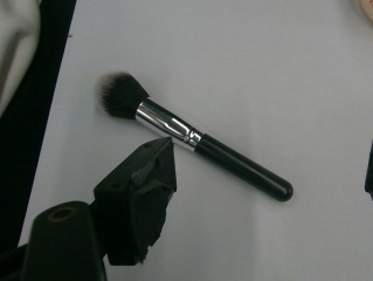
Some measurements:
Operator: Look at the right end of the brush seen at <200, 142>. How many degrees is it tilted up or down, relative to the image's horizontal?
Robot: 30 degrees down
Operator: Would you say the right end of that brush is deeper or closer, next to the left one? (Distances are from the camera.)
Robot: Closer
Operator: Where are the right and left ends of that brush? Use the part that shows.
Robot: <291, 195> and <97, 82>
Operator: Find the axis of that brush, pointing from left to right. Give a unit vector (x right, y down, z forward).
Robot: [0.84, 0.50, -0.20]
